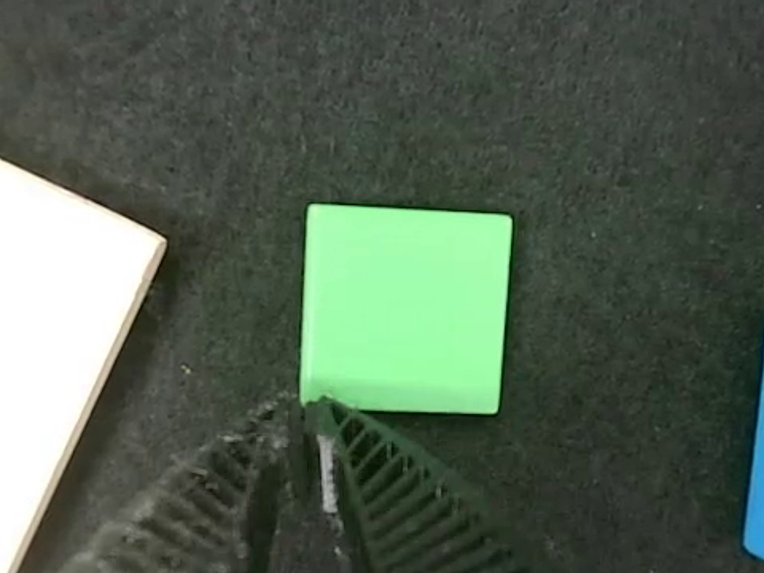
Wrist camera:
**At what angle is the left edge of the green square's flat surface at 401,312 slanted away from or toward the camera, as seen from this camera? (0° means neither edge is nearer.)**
toward by 8°

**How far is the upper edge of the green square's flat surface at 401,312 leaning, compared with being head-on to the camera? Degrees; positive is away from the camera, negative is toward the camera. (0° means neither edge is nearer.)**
-6

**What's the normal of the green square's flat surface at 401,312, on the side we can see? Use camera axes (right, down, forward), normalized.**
x=0.11, y=0.06, z=-0.99

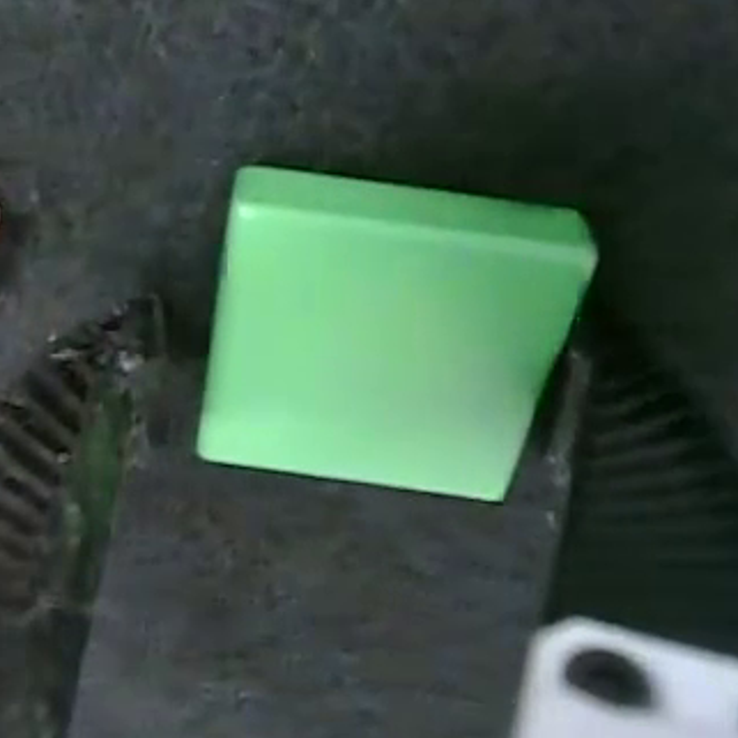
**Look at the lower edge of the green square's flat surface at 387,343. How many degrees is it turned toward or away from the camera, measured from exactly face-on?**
away by 39°

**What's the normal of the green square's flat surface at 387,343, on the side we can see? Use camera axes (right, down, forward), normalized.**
x=0.02, y=0.65, z=-0.76

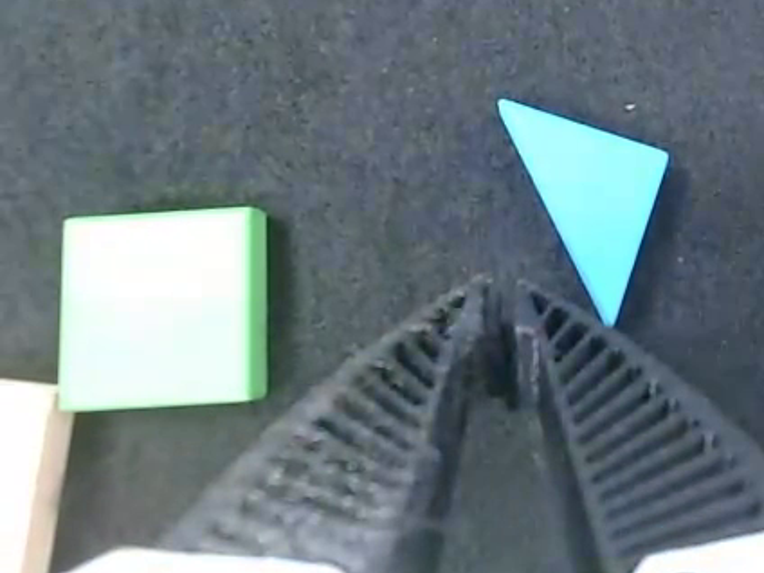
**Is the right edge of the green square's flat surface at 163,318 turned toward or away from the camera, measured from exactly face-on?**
toward

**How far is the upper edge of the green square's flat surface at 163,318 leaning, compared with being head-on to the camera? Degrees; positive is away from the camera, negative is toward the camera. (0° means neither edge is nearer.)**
1

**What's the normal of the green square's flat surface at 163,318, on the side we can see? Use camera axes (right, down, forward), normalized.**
x=-0.24, y=-0.04, z=-0.97

